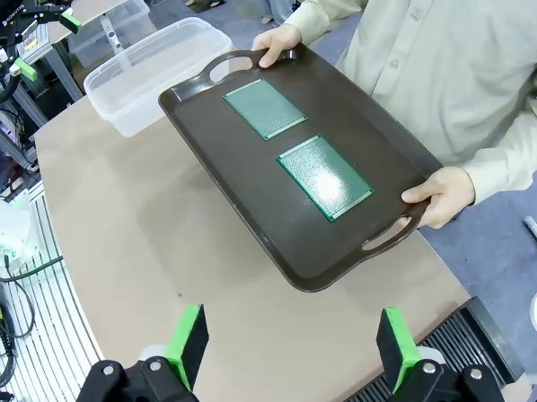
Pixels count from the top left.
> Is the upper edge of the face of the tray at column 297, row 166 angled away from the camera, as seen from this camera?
Yes
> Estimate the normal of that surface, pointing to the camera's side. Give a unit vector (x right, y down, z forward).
[-0.01, -0.46, -0.89]
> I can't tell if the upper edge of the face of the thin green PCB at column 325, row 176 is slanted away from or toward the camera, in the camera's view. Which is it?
Away from the camera
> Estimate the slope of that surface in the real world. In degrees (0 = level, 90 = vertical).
2°
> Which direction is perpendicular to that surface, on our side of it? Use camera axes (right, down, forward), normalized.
[-0.01, -0.46, -0.89]
